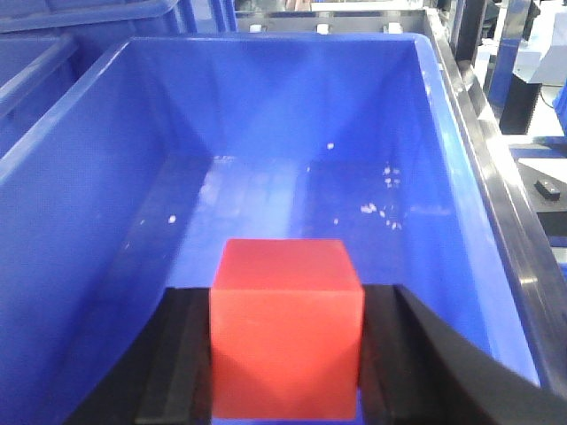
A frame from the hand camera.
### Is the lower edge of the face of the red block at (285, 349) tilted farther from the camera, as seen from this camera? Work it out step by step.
Normal (right, down, forward): (0.01, 0.31, -0.95)
Result: yes

